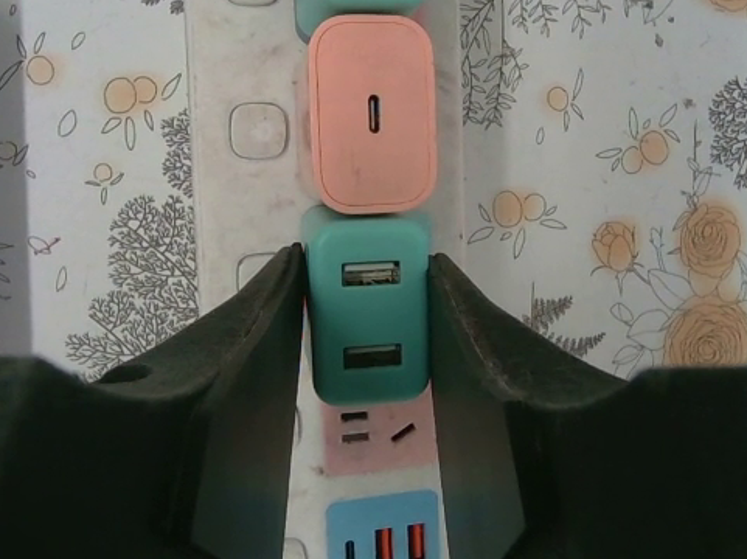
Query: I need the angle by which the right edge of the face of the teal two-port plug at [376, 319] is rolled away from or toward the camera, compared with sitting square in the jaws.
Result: 7° away.
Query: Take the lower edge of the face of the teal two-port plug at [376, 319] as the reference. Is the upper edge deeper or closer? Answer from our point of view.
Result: Closer.
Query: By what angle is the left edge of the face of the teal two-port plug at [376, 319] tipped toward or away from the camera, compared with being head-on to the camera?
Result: 7° toward.
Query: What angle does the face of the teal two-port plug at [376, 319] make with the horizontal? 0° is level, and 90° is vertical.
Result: 4°.
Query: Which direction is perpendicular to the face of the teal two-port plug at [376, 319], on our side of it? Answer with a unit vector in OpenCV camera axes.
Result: [0.12, 0.20, -0.97]
